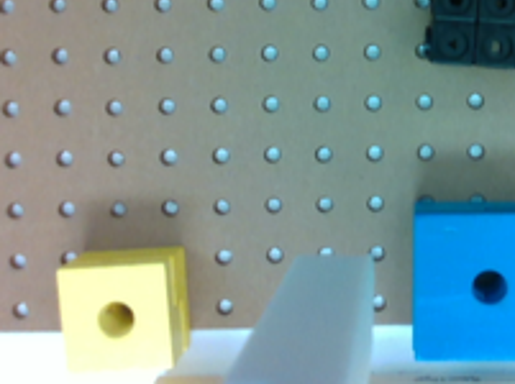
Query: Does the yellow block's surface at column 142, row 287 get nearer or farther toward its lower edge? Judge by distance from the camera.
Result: Farther.
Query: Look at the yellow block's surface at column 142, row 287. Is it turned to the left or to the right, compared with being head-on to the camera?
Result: Left.
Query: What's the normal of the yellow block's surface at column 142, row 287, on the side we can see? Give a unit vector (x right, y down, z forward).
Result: (-0.17, 0.23, -0.96)
